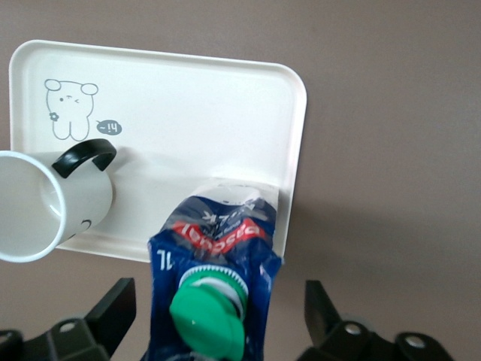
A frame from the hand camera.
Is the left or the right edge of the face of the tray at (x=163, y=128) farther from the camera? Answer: Left.
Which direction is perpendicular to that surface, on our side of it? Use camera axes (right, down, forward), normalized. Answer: [-0.09, 0.16, -0.98]
